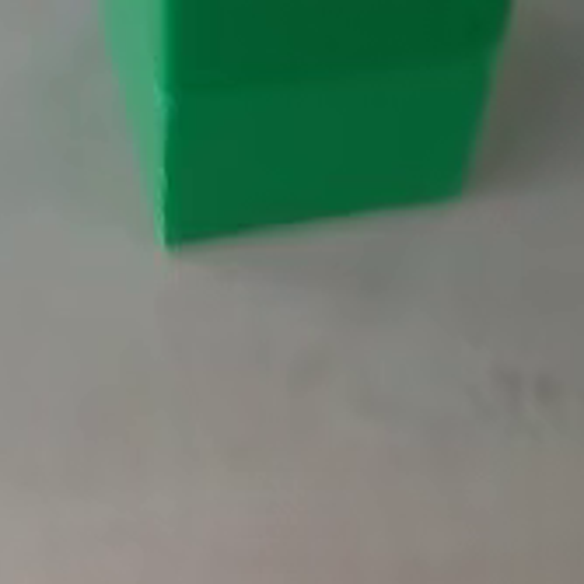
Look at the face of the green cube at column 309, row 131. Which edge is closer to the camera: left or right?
the left edge
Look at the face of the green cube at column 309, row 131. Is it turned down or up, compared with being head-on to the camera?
down
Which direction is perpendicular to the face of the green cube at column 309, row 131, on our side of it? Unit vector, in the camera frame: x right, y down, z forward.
(0.23, 0.71, -0.67)
